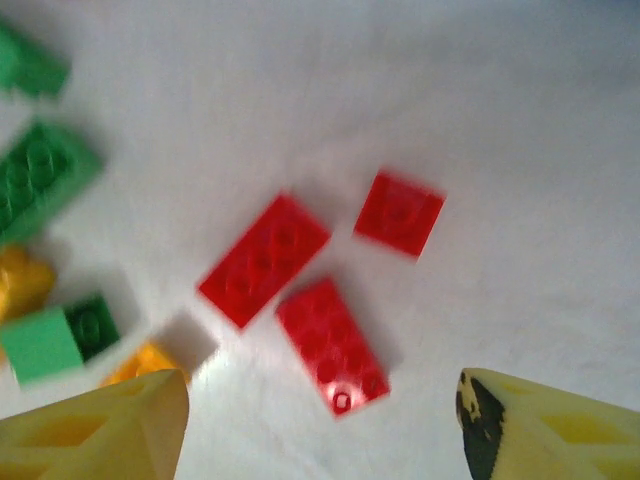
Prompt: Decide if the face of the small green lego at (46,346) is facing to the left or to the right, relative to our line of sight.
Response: Left.

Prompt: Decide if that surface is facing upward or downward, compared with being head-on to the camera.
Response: Down.

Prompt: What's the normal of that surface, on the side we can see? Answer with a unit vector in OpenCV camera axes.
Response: x=-0.08, y=0.15, z=-0.99

